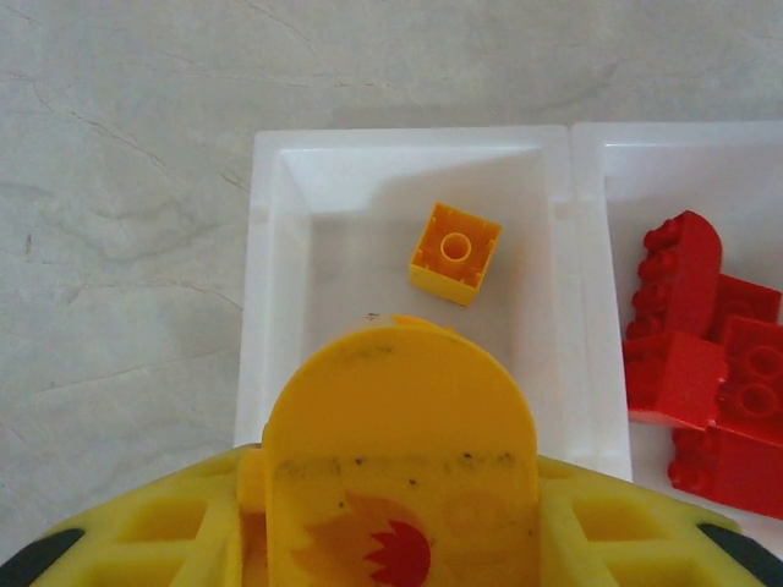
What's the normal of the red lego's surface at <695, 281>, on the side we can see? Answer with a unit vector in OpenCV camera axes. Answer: (0.01, -0.17, -0.98)
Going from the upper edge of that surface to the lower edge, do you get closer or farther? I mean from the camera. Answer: closer
